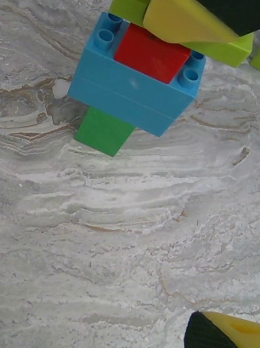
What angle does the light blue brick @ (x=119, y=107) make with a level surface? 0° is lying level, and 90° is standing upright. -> 2°
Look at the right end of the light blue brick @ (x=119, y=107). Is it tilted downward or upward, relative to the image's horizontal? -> down
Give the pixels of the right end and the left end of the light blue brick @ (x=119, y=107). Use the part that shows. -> (x=169, y=129) and (x=70, y=85)
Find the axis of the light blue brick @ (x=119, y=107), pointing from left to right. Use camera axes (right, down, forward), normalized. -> [0.89, 0.43, 0.16]
